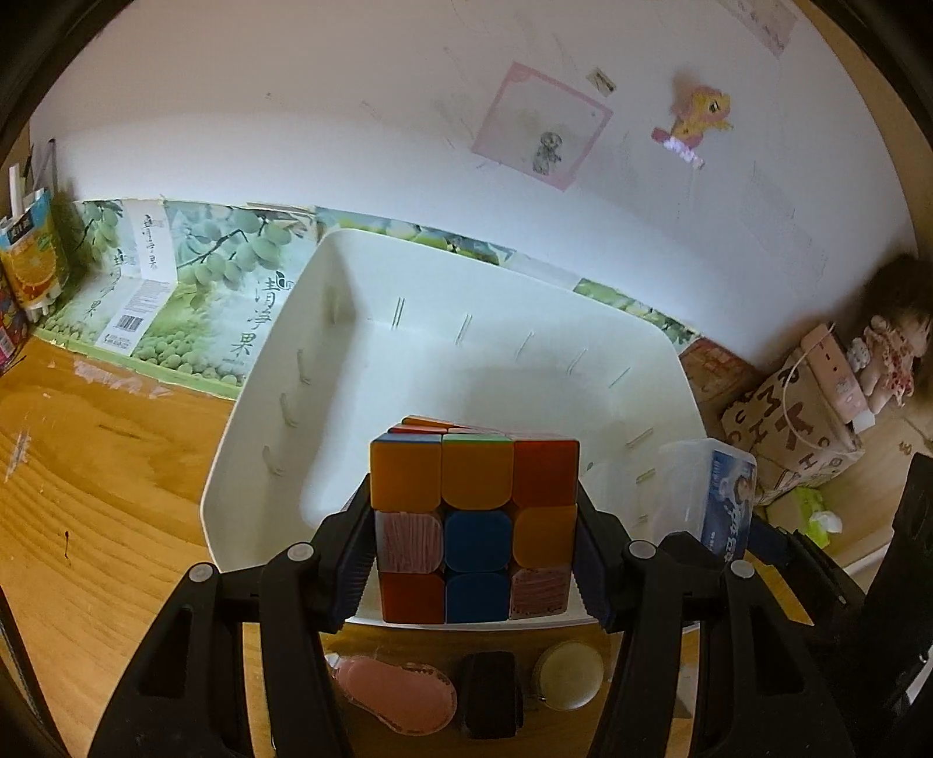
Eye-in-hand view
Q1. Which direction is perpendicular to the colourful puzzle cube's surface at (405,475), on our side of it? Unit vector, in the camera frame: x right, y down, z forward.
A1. (0.01, -0.07, -1.00)

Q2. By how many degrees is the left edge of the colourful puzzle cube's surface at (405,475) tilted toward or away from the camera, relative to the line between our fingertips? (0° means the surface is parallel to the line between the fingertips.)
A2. 0 degrees

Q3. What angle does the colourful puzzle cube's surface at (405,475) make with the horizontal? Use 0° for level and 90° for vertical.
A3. 38 degrees

